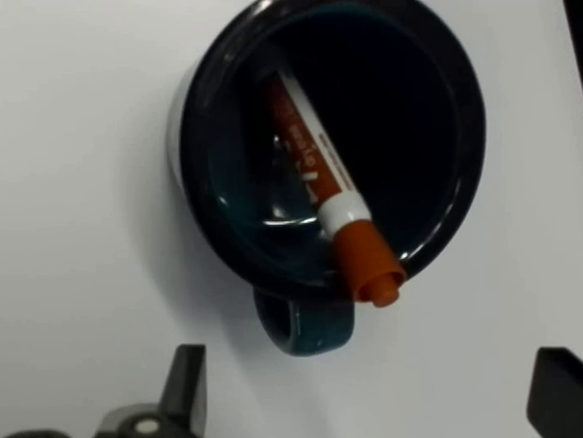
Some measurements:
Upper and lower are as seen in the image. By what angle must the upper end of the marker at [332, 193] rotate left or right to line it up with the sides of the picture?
Turn it 25 deg right
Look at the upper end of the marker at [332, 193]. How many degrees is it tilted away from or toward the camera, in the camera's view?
33 deg away
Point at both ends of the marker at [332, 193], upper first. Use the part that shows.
[276, 75] and [386, 306]
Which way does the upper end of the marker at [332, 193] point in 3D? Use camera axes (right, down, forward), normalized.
[-0.34, -0.78, 0.52]
